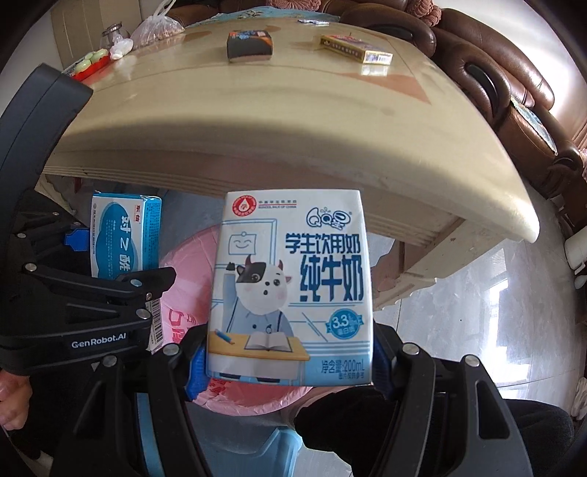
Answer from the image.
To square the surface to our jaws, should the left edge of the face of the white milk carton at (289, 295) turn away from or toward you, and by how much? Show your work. Normal (right, down, forward): (-0.05, -0.41, -0.91)
Line between the fingertips: (1.00, 0.00, 0.02)
Result: turn it toward me by 4 deg
